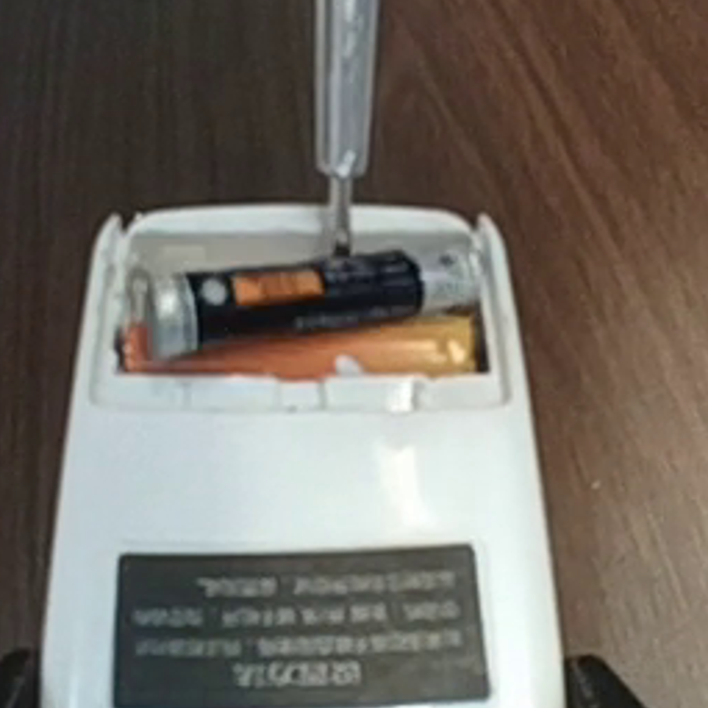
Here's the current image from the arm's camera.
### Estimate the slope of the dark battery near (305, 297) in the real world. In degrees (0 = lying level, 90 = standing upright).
17 degrees.

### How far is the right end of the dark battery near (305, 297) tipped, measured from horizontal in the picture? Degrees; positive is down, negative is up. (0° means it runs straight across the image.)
-7

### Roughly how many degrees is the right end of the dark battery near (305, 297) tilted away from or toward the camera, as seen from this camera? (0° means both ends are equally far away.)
Away by 11 degrees.

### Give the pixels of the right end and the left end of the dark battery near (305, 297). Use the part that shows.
(478, 276) and (132, 317)

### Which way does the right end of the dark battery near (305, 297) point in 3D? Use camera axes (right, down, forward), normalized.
[0.97, -0.13, 0.22]

